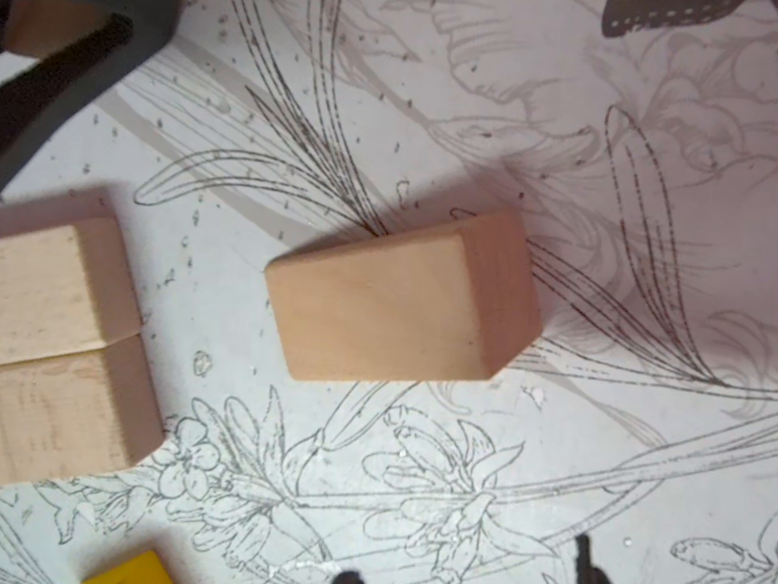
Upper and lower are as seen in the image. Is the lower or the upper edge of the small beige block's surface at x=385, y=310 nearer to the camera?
Upper.
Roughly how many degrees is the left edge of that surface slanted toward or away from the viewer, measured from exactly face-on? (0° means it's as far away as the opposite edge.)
39 degrees away.
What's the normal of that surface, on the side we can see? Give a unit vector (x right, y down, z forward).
[-0.60, 0.27, -0.75]
